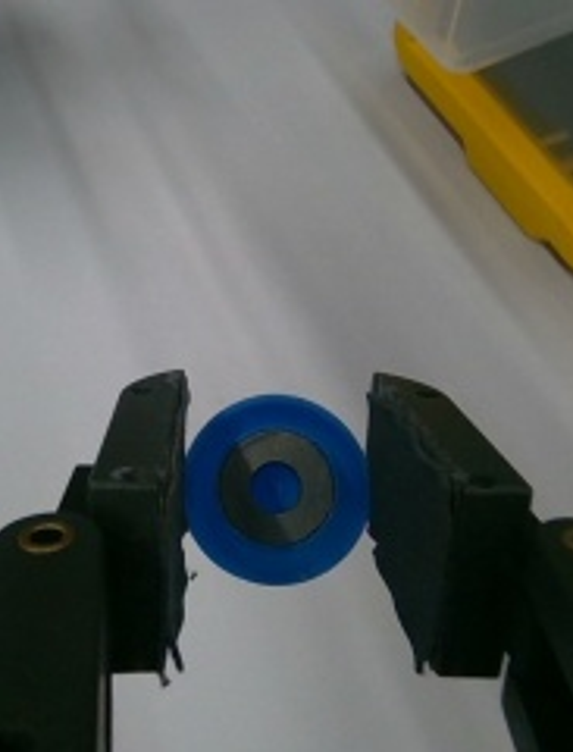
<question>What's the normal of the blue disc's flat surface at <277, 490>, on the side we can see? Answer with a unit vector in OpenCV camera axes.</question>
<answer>x=0.05, y=-0.14, z=-0.99</answer>
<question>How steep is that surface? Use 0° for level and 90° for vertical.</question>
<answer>20 degrees.</answer>
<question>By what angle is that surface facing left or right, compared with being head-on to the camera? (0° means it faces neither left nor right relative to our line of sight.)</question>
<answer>Right by 2 degrees.</answer>
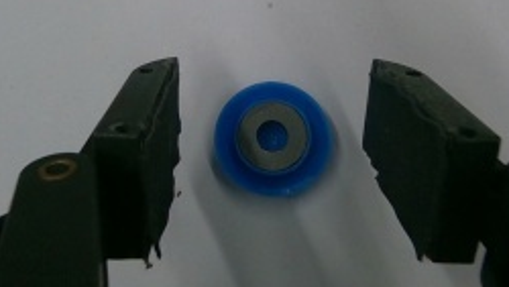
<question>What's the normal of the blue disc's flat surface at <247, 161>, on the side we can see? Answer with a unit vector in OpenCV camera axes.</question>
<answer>x=-0.11, y=-0.16, z=-0.98</answer>
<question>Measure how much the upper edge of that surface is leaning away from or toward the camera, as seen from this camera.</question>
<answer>Away by 7 degrees.</answer>
